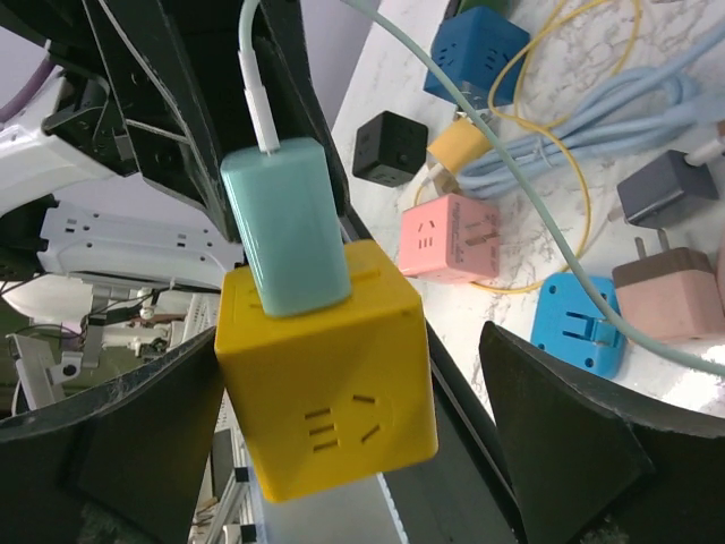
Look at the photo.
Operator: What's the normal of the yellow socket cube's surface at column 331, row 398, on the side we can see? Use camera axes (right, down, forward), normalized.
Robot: (0.20, 0.34, -0.92)
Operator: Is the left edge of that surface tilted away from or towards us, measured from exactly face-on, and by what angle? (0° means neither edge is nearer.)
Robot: 10° towards
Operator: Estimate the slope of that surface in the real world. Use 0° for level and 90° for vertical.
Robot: 78°
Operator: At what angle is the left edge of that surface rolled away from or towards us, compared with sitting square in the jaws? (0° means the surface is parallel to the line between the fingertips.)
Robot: 11° towards
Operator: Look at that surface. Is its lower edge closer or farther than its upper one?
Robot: farther
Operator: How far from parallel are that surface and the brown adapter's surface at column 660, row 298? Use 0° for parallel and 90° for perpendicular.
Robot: 76°
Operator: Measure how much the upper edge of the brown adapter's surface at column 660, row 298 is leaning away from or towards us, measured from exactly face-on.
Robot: 6° away
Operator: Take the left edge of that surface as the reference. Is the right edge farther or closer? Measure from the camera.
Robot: closer
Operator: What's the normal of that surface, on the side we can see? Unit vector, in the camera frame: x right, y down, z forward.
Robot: (-0.86, -0.14, -0.50)
